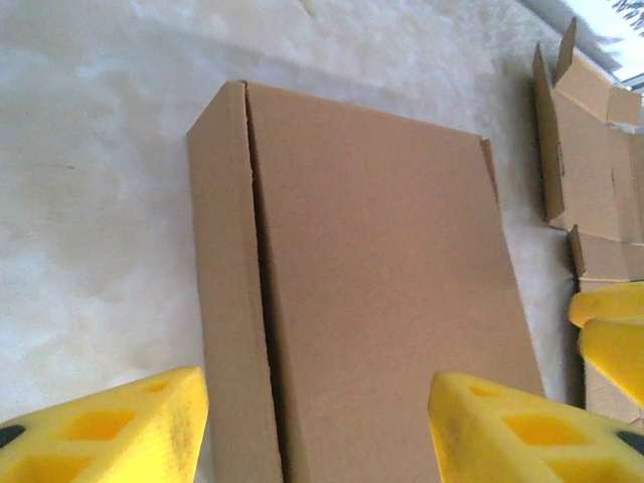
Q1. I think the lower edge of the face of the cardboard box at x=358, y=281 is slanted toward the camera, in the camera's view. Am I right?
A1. Yep.

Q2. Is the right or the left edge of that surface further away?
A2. The right edge.

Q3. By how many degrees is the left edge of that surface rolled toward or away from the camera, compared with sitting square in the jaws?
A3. 34 deg toward the camera.

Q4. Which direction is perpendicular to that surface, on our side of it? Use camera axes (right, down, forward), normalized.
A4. [0.57, -0.22, -0.79]

